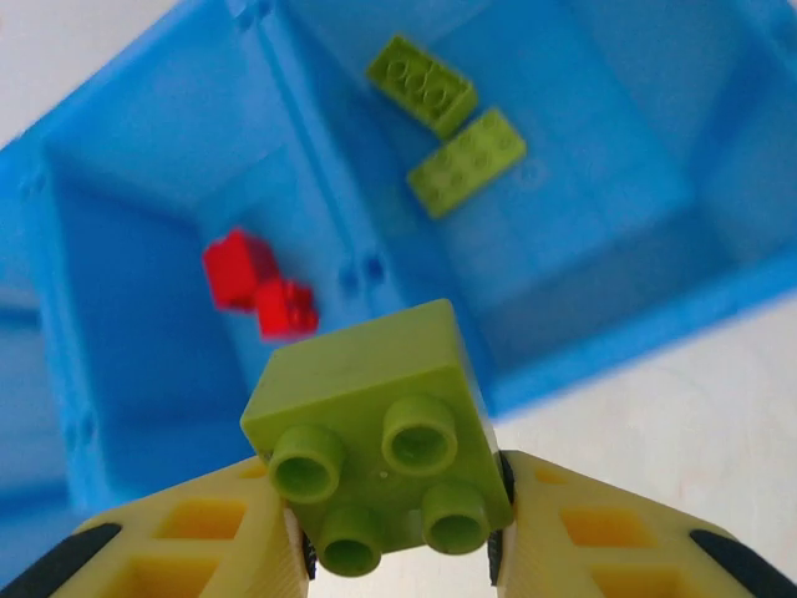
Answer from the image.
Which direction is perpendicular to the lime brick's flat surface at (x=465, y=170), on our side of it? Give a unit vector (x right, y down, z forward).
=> (-0.28, -0.02, -0.96)
